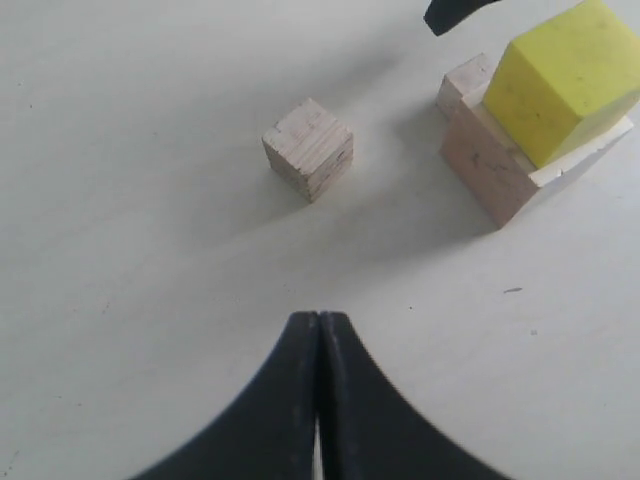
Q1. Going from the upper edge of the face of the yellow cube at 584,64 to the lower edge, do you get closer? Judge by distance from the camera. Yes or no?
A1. yes

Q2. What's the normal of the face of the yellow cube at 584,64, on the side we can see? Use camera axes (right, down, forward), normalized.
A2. (-0.06, -0.28, -0.96)

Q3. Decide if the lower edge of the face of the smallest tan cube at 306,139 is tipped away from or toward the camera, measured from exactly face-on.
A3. toward the camera

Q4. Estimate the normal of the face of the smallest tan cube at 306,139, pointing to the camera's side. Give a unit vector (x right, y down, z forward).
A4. (-0.05, -0.30, -0.95)

